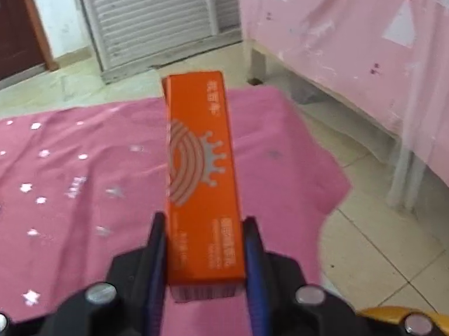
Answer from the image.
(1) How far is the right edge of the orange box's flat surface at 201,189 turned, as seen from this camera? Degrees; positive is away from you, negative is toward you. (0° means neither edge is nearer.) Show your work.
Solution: Normal (right, down, forward): x=0.00, y=-0.56, z=-0.83
Result: -3
